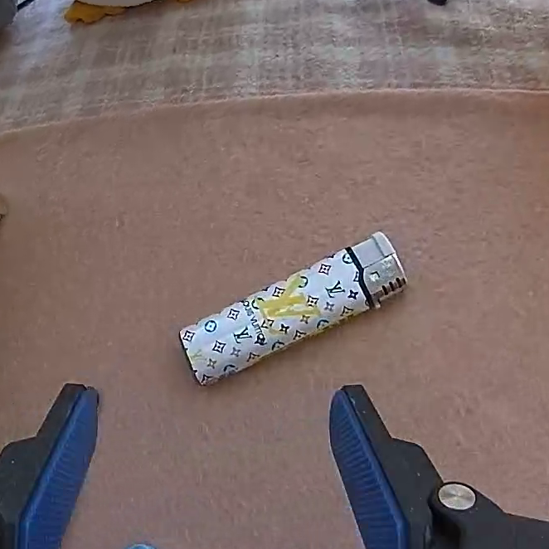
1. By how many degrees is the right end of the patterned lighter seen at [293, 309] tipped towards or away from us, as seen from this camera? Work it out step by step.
Ends: right [399, 256]; left [186, 360]
Axis, left to right (right, down, forward): (0.90, -0.44, -0.01)
Result: 0 degrees.
